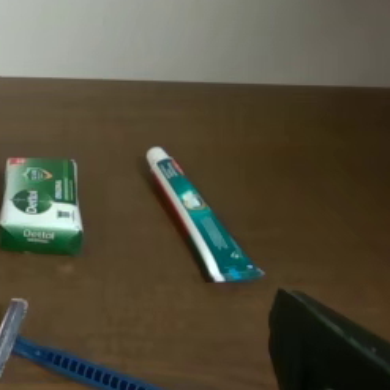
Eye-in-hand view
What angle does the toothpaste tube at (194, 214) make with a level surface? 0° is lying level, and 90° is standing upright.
5°
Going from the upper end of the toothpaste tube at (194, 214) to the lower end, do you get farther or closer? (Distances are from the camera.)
closer
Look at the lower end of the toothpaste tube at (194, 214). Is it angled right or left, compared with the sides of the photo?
right
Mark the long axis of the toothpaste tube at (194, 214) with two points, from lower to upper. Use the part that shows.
(241, 287) and (152, 148)
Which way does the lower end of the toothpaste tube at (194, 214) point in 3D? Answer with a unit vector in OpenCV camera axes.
[0.41, 0.65, -0.64]
